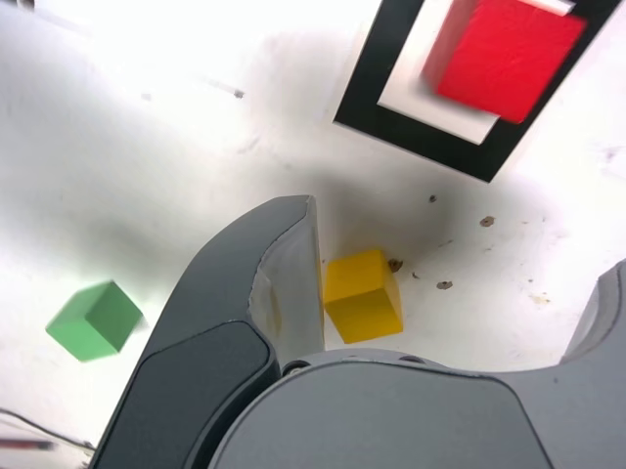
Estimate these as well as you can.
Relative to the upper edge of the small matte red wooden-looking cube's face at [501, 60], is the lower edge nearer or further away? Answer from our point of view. further away
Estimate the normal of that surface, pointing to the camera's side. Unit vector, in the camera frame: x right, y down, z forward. x=-0.14, y=0.59, z=-0.80
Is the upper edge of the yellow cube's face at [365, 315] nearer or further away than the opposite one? nearer
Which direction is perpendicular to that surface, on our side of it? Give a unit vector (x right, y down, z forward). x=-0.08, y=0.53, z=-0.84
